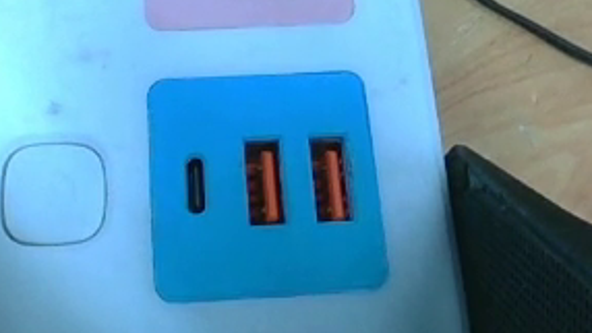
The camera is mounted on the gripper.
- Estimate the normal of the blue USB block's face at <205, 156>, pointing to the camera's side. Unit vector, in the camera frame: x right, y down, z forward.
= x=0.12, y=-0.23, z=-0.96
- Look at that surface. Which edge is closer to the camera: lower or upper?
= the lower edge
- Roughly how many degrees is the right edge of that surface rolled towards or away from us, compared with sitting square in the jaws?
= 2° away from us
